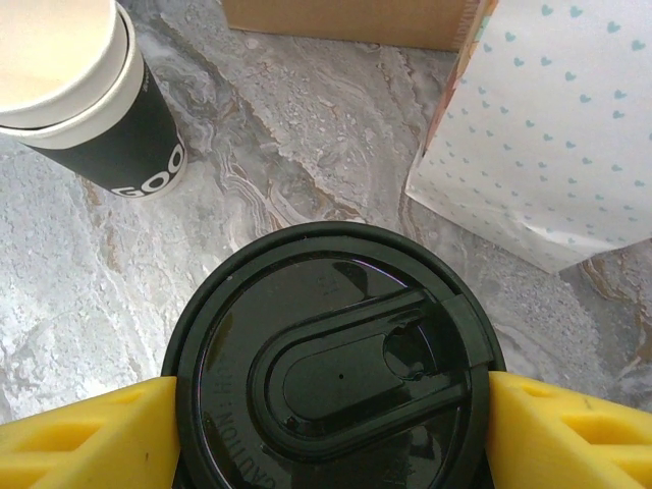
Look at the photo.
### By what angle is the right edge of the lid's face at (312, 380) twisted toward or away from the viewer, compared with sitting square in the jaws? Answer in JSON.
{"direction": "toward", "degrees": 4}

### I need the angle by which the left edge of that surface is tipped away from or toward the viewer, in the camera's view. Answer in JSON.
{"direction": "away", "degrees": 7}

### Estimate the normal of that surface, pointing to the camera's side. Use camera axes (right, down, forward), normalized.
x=-0.09, y=-0.42, z=-0.90

